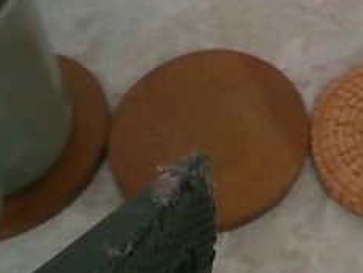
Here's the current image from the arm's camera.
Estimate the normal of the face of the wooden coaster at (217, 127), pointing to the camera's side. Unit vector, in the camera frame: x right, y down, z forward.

(-0.10, -0.49, -0.86)

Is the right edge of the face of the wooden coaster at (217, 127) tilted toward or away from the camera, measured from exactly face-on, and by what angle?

toward by 4°

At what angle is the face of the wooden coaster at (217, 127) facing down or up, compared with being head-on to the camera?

up by 30°

